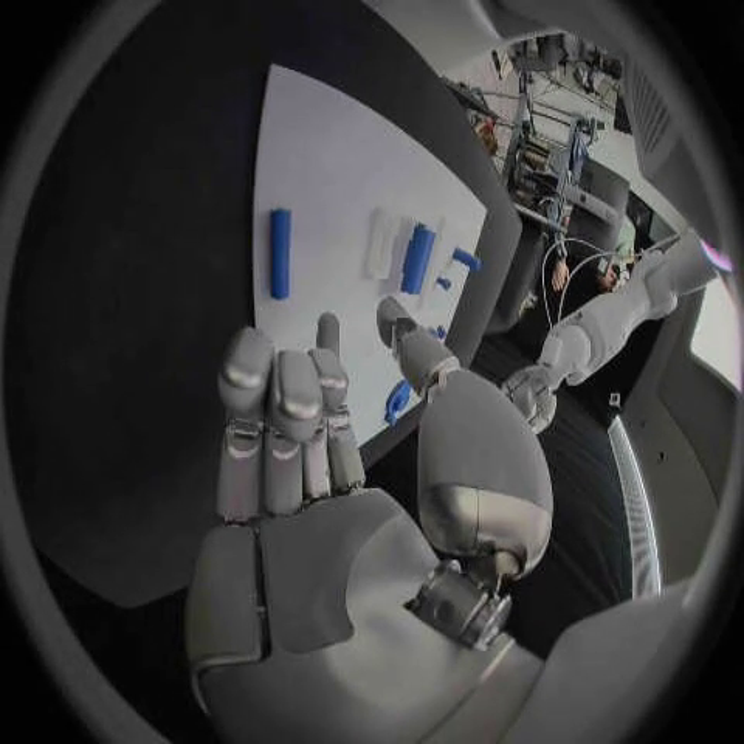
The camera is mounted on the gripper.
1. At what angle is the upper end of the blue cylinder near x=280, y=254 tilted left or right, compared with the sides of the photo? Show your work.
Ends: upper x=281, y=209; lower x=280, y=298
Result: 1° right
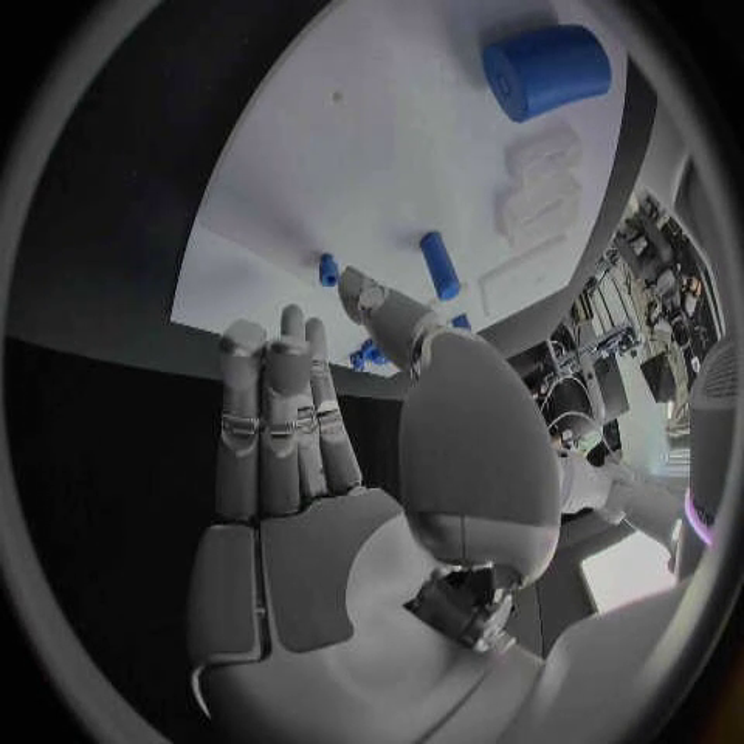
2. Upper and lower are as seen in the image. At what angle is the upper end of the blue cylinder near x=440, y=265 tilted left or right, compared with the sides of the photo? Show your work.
Ends: upper x=427, y=234; lower x=451, y=297
Result: 21° left
